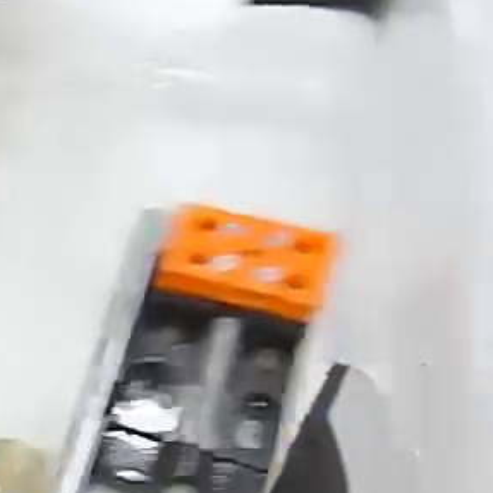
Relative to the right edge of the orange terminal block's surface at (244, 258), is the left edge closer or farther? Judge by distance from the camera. Closer
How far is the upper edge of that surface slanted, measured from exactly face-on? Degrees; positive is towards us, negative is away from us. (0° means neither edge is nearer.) -29
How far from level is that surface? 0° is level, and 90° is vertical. 3 deg
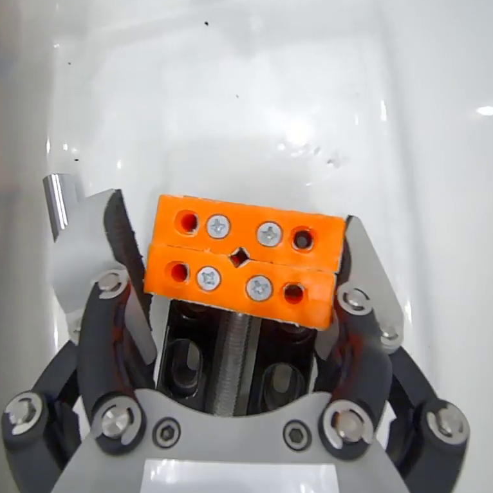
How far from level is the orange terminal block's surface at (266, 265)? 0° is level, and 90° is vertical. 1 deg
